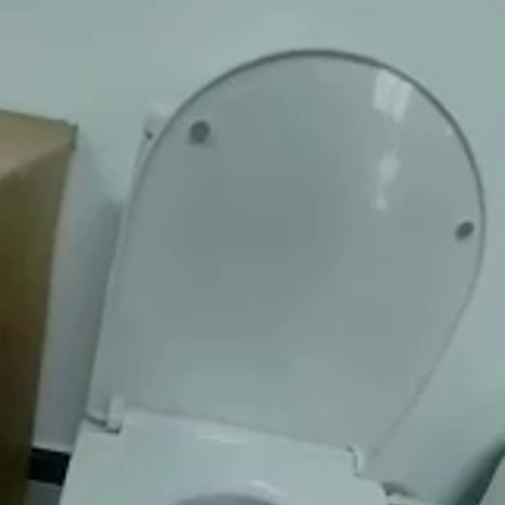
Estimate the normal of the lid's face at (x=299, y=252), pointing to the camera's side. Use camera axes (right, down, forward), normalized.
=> [0.15, 0.25, -0.96]
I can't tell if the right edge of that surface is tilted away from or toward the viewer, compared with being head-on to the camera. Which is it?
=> Away from the viewer
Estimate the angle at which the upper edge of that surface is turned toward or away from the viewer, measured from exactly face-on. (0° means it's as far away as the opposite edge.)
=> 15° toward the viewer
